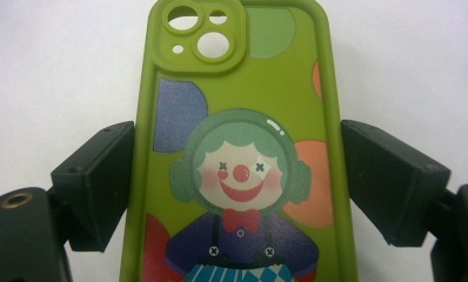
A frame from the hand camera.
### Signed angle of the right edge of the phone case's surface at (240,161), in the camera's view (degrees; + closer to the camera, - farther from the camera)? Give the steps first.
Normal (right, down, forward): (0.02, -0.23, -0.97)
Result: -3

